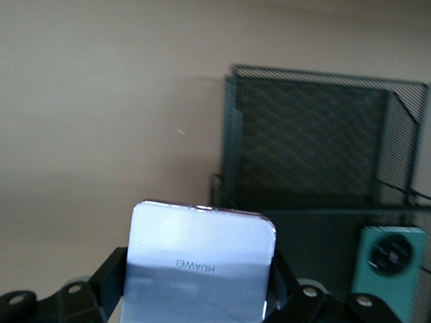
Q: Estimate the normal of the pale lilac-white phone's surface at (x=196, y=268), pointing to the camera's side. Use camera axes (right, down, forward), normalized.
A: (-0.07, -0.05, -1.00)
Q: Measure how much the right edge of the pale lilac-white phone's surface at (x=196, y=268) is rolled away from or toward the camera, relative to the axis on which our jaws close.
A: 4 degrees toward the camera
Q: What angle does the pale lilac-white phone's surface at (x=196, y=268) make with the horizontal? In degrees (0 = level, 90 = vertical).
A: 15 degrees
